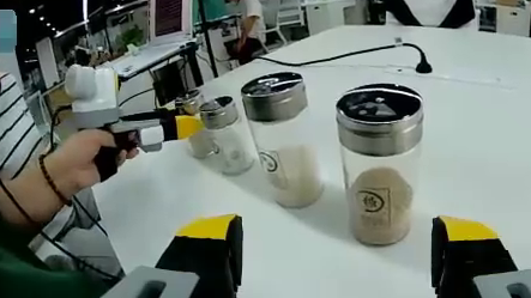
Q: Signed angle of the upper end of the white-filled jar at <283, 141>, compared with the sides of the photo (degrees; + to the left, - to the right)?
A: 13
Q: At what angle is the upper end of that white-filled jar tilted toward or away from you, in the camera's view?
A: toward by 32 deg
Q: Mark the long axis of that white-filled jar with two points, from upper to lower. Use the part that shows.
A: <270, 74> and <300, 207>
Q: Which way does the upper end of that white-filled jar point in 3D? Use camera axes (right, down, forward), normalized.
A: [-0.22, -0.83, -0.51]
